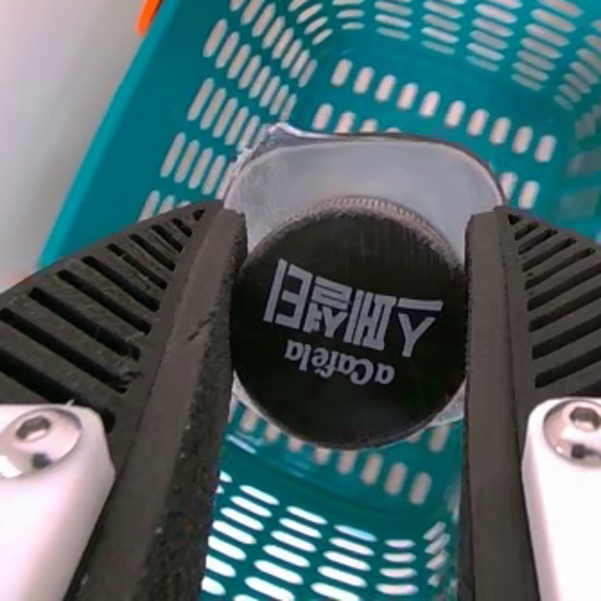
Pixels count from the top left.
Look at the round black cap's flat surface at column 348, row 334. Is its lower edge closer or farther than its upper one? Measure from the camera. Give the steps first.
Normal (right, down, forward): (-0.13, 0.26, -0.96)
Result: farther
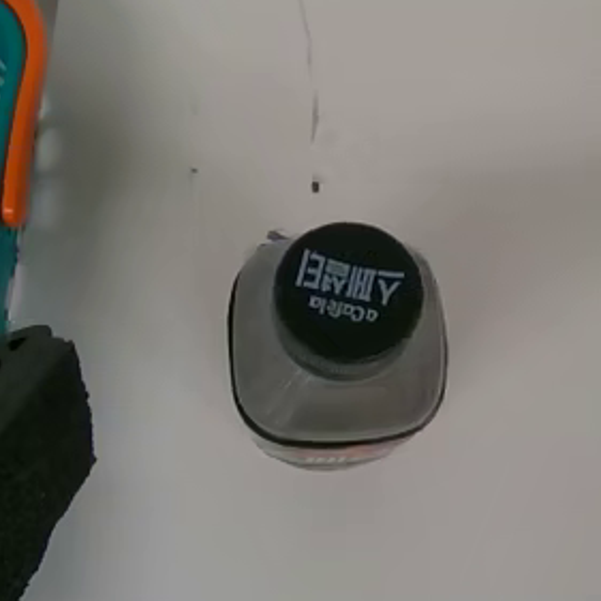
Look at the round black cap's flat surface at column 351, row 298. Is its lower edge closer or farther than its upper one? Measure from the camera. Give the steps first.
Normal (right, down, forward): (0.00, -0.30, -0.95)
Result: closer
